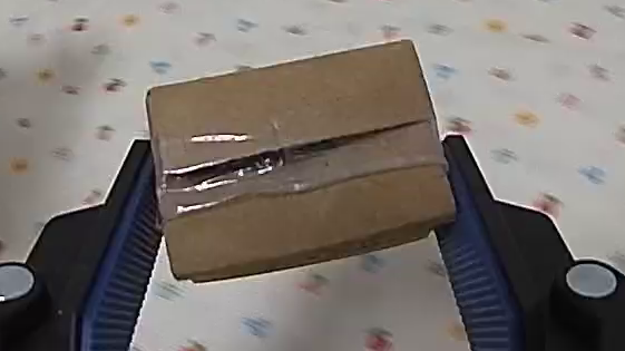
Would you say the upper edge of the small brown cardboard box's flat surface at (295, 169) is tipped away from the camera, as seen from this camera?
yes
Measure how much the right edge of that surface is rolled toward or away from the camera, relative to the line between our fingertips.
away by 2°
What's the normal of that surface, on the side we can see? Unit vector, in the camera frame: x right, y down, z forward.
x=0.07, y=-0.31, z=-0.95
